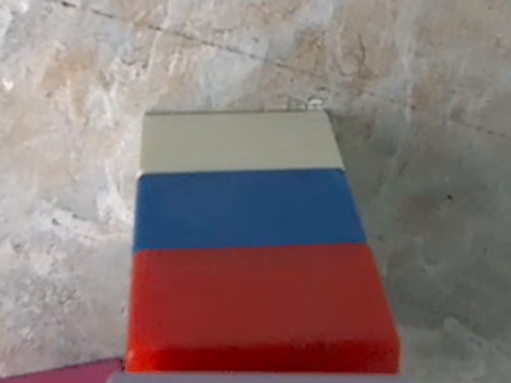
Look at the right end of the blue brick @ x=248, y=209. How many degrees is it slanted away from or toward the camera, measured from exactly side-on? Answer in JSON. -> {"direction": "away", "degrees": 4}
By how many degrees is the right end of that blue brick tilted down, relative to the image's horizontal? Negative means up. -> -2
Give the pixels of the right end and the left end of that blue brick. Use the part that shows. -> x=364, y=205 and x=133, y=214
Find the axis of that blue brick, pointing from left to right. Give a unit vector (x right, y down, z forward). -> (1.00, -0.04, 0.07)
